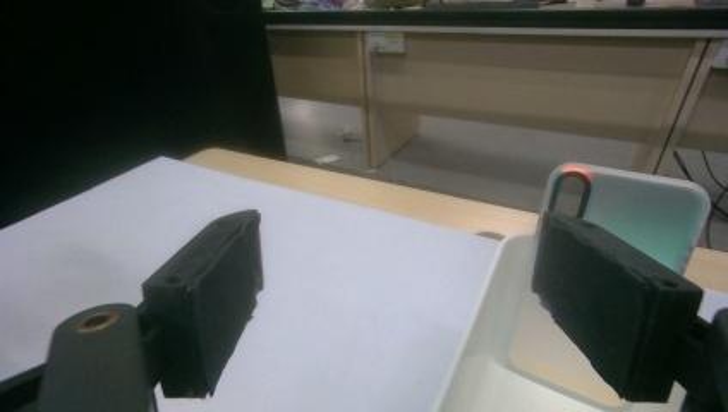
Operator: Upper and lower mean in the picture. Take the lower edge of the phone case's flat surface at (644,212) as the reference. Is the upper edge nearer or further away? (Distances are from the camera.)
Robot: Nearer
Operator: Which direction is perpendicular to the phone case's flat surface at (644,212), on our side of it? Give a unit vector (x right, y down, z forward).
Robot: (-0.50, 0.32, -0.81)
